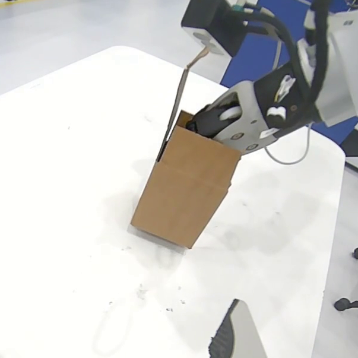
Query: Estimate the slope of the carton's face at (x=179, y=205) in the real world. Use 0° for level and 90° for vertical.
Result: 83°
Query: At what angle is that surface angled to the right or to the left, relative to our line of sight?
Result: 6° to the left
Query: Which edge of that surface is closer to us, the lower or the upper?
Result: the upper edge
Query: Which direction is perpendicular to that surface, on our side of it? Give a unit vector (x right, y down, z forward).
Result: (-0.08, 0.43, -0.90)
